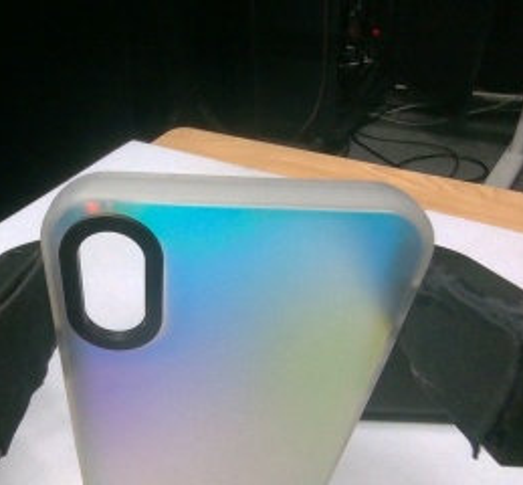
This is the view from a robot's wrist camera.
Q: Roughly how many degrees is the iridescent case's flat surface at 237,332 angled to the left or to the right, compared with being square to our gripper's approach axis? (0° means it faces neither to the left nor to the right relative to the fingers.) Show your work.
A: Normal (right, down, forward): (0.17, 0.50, -0.85)
Fingers: (-0.18, -0.31, 0.93)
Result: 0°
